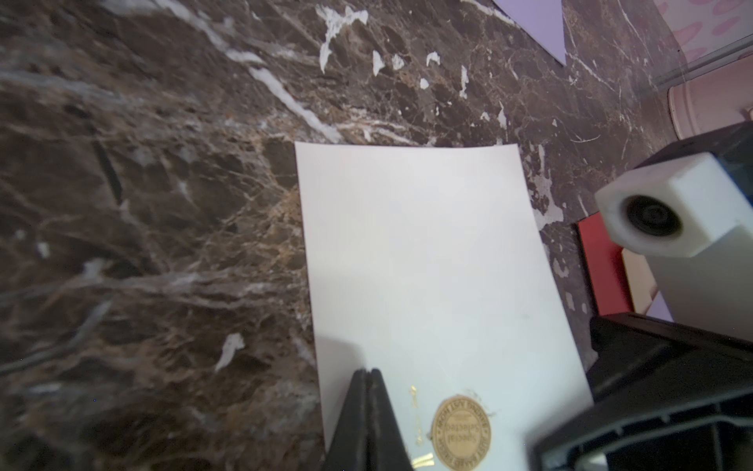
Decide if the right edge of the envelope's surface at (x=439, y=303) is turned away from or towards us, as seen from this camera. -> Away from us
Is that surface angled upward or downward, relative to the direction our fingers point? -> Upward
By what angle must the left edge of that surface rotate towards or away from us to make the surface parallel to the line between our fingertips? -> Turn it away from us by 28°
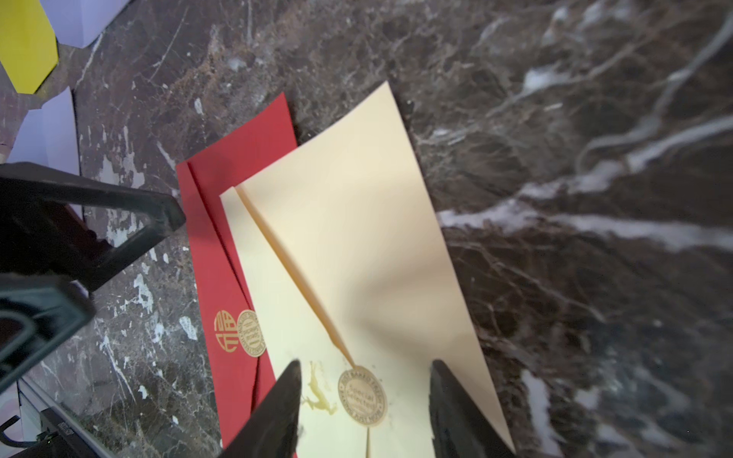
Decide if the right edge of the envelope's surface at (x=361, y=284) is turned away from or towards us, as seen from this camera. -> Towards us
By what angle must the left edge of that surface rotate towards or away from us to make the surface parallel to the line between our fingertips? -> Turn it towards us by 26°
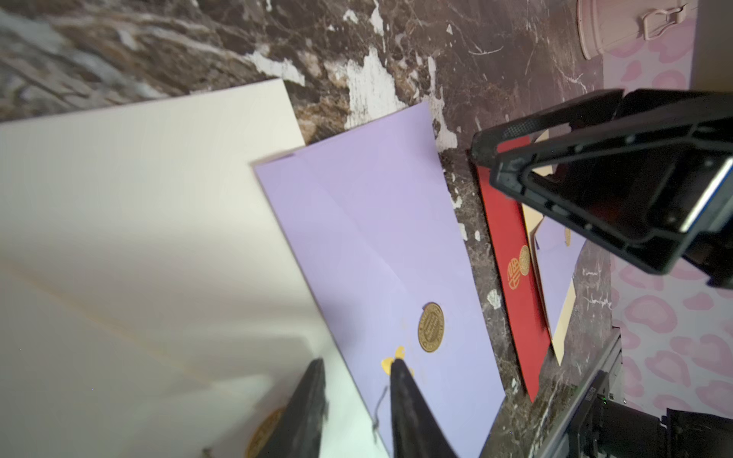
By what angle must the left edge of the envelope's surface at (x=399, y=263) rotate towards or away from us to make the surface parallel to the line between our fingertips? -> Turn it away from us by 38°
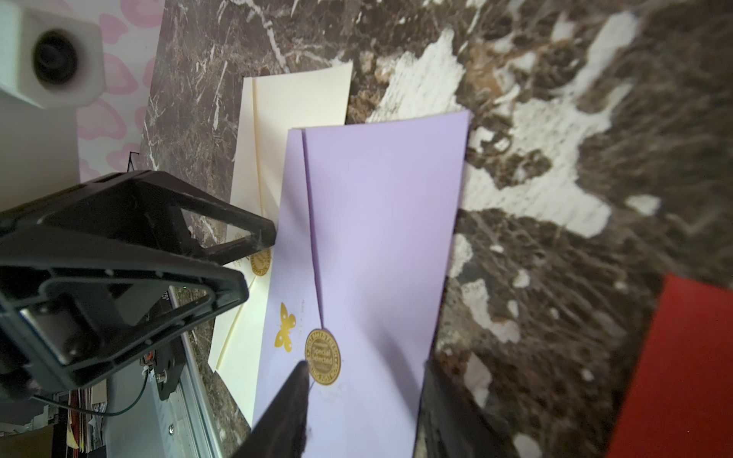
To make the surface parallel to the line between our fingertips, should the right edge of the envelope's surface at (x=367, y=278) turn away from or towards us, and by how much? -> Turn it away from us by 38°
